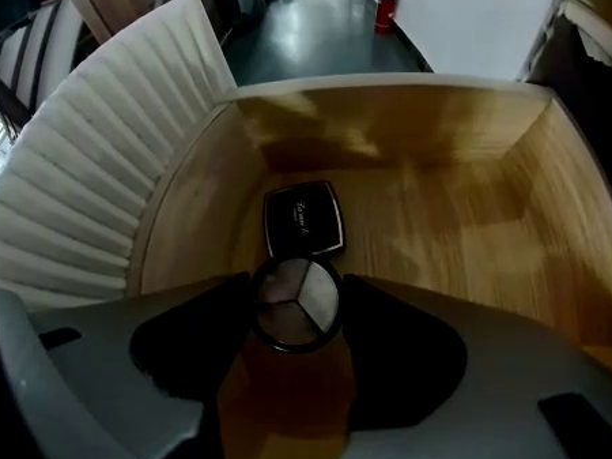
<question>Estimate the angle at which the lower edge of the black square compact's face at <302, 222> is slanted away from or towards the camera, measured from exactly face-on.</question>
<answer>11° towards</answer>
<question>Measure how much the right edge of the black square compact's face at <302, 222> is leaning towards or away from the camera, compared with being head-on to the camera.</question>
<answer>6° towards</answer>
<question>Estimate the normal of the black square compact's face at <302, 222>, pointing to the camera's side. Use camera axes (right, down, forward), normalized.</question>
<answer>x=-0.09, y=-0.17, z=-0.98</answer>
